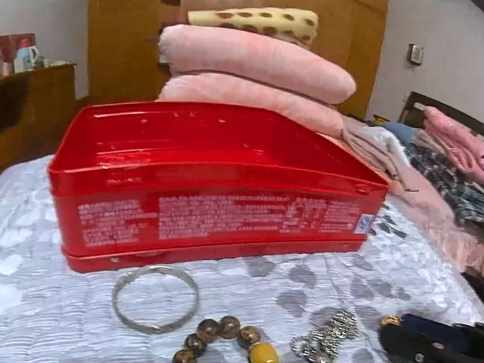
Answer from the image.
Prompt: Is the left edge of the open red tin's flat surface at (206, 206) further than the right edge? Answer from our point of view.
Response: no

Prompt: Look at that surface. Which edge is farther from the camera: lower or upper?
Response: lower

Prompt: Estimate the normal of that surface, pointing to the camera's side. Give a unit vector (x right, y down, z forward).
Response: [0.37, 0.43, -0.83]

